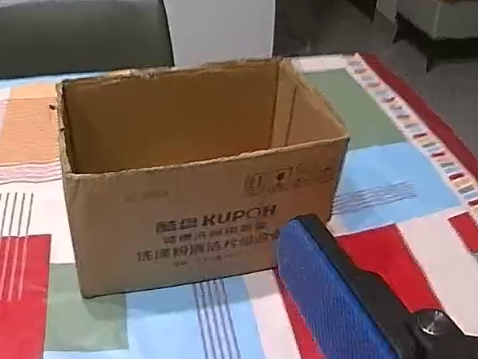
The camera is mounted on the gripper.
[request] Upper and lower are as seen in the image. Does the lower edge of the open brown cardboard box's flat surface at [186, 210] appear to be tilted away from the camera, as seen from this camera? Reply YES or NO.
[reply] YES
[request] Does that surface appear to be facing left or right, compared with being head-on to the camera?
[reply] right
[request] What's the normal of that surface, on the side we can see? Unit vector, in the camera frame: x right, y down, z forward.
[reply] (0.30, 0.65, -0.69)
